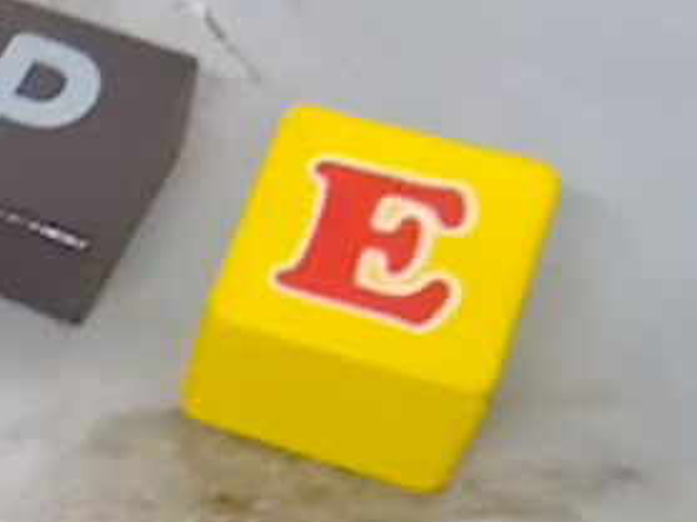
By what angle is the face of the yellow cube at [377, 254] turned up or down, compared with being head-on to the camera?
up by 37°

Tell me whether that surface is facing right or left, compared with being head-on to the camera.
right

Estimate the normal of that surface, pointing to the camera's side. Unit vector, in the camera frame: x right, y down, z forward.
(0.18, -0.59, -0.79)

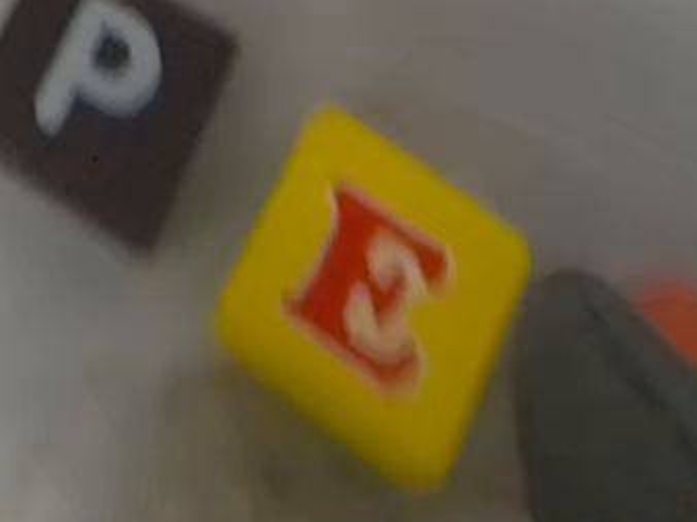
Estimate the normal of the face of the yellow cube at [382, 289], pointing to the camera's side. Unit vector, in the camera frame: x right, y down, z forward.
(0.17, -0.09, -0.98)

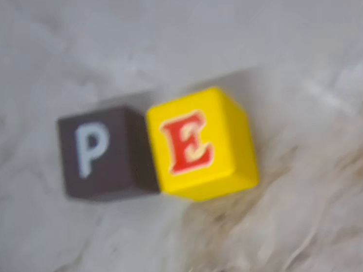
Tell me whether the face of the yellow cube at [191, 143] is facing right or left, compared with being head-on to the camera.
left

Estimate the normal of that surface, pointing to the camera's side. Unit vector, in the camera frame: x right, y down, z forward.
(-0.58, -0.26, -0.78)

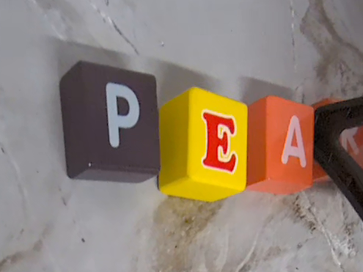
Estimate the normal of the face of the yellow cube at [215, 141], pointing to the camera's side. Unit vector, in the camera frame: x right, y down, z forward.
(0.62, -0.28, -0.74)

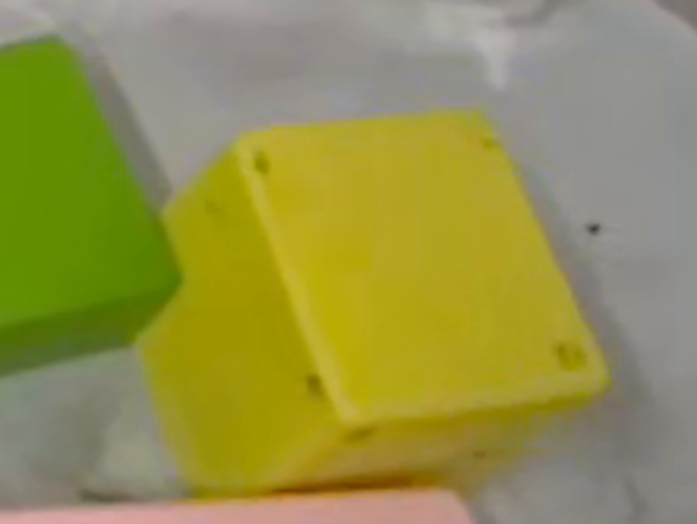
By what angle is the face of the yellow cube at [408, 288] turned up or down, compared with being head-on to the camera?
up by 29°

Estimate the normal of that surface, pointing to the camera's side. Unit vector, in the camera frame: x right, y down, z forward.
(0.45, -0.43, -0.78)

